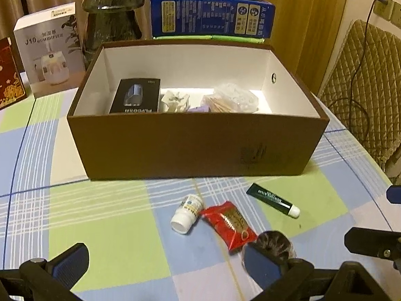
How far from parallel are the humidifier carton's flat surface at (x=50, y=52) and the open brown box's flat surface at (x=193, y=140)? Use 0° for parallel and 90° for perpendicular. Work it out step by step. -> Normal (right, down, forward): [0.38, 0.68, -0.63]
Other normal: [0.11, 0.72, -0.69]
Result: 16 deg
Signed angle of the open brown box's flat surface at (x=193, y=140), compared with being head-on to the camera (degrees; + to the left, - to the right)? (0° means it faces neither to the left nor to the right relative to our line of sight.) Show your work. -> Normal (right, down, forward): [0.11, 0.72, -0.69]
Result: -7
